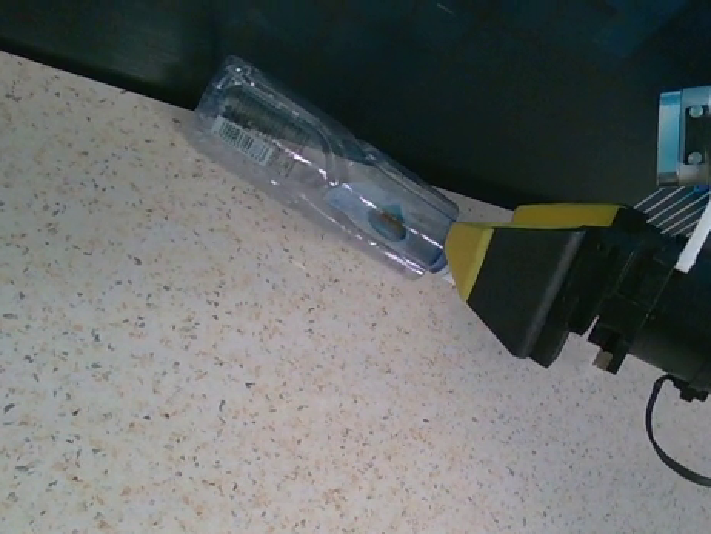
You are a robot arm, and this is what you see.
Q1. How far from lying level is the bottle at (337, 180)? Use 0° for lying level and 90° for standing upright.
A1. 5°

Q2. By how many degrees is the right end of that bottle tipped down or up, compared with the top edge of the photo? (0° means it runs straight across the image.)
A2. Down by 33°

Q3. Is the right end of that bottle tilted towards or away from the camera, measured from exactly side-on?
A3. Away

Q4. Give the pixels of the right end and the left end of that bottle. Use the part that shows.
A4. (454, 257) and (204, 93)

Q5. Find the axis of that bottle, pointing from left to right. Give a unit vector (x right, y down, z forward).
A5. [0.80, 0.46, 0.38]

